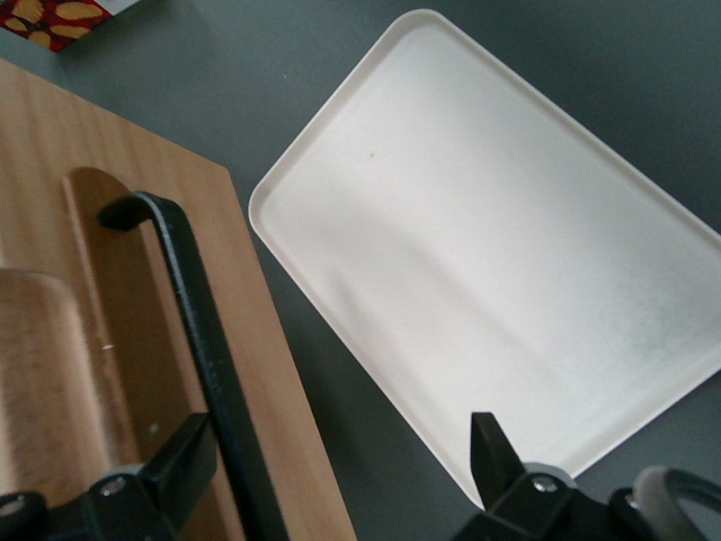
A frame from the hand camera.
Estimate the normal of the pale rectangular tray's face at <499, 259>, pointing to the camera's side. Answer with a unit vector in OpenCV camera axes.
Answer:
[-0.38, -0.04, -0.92]
